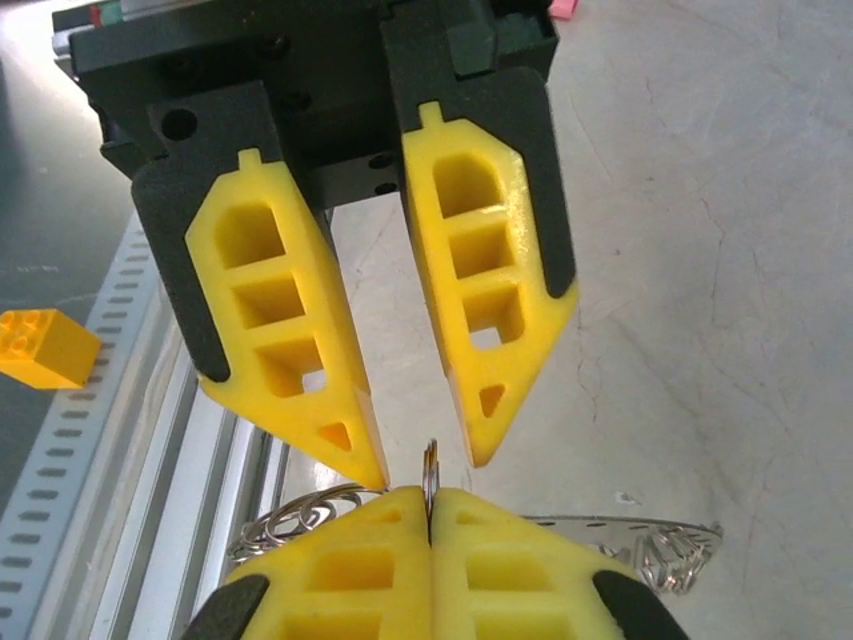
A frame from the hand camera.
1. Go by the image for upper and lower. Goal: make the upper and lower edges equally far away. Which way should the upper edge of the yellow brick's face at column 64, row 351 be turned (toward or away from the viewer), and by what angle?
turn it away from the viewer by 2 degrees
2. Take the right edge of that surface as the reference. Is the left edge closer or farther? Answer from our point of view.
closer
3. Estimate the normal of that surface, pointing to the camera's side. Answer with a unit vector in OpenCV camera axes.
x=0.99, y=0.01, z=-0.17
